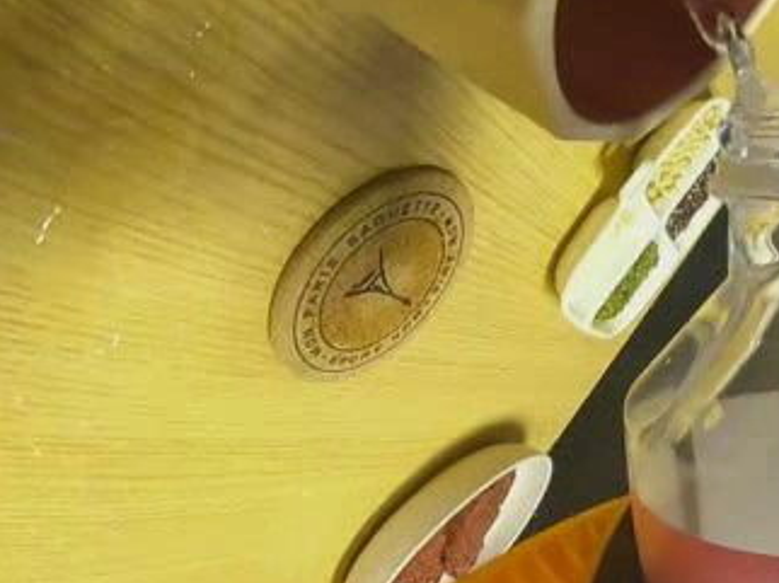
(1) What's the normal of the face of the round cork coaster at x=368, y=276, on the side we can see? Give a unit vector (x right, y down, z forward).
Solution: (0.69, 0.45, -0.56)
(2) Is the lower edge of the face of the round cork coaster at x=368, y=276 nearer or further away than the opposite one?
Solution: further away
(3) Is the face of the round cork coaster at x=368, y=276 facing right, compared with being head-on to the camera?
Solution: yes
